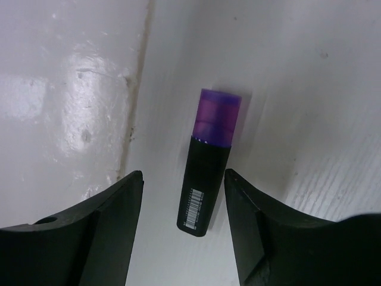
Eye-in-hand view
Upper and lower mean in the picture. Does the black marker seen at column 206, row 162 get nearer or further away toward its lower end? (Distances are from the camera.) Further away
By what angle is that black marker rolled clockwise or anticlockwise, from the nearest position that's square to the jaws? 14 deg clockwise
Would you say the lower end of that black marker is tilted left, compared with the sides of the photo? Yes
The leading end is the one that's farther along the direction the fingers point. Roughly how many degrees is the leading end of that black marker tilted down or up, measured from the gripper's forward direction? 59 deg up
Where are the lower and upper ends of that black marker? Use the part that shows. column 189, row 234 and column 223, row 92
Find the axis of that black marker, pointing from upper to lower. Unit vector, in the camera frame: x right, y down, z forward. x=-0.20, y=0.93, z=0.32
